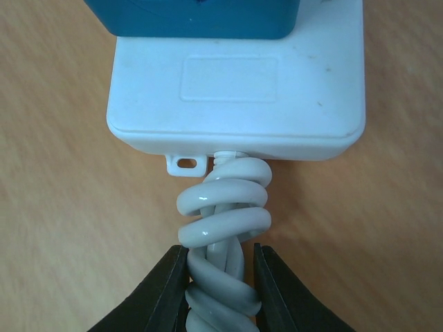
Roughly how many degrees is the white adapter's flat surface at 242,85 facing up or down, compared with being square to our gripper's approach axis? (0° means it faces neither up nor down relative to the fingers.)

up by 33 degrees

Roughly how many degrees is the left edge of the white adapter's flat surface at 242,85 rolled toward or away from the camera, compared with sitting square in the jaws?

away from the camera by 6 degrees

